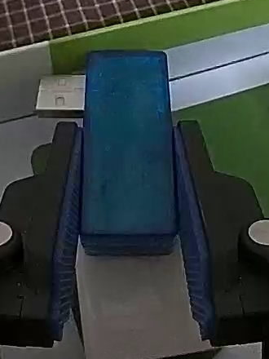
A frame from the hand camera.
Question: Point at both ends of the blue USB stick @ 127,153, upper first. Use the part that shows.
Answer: 125,51 and 129,255

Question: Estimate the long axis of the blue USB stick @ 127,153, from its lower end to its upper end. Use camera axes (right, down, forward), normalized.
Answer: (-0.03, -0.93, 0.37)

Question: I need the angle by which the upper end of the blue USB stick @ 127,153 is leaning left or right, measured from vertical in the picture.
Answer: left by 1 degree

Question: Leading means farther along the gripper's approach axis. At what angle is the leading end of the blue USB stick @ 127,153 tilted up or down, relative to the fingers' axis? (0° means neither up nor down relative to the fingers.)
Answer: up by 33 degrees

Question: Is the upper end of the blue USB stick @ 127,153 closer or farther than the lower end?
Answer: farther

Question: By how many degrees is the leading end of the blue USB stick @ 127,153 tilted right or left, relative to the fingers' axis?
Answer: left by 1 degree

